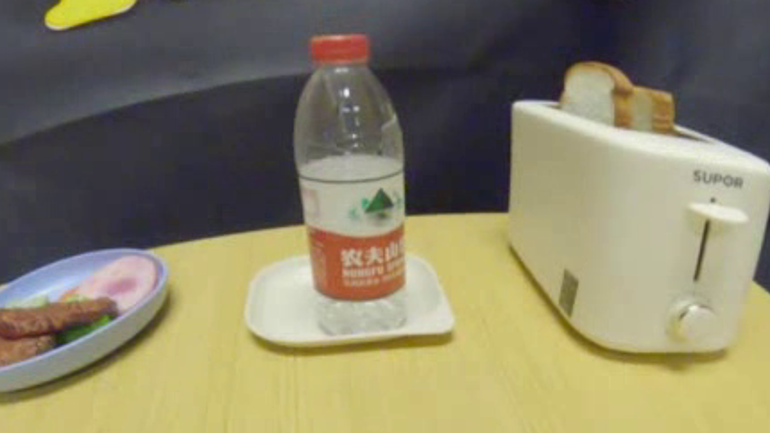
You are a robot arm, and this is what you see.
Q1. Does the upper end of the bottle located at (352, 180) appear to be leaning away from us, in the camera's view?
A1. No.

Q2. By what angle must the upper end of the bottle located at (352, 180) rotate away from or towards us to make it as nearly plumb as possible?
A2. Turn it 2° towards us.

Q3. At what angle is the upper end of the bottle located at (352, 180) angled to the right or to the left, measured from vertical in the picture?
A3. 4° left.

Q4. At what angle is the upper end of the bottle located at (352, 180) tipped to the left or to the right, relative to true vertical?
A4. 1° right.

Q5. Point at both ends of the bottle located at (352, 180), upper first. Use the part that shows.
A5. (342, 35) and (360, 333)

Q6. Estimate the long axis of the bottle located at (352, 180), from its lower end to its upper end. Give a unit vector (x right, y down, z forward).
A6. [-0.01, -0.97, -0.26]

